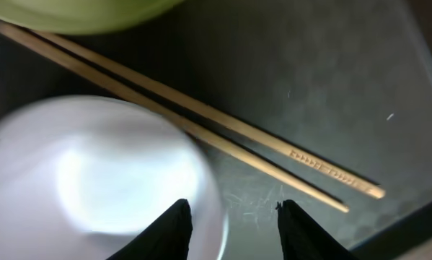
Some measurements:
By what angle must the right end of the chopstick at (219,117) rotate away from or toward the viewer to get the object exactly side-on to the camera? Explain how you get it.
Ends: right (383,195); left (33,29)
Axis, left to right (right, down, forward): x=0.90, y=0.42, z=0.04
Result: Turn it 3° toward the viewer
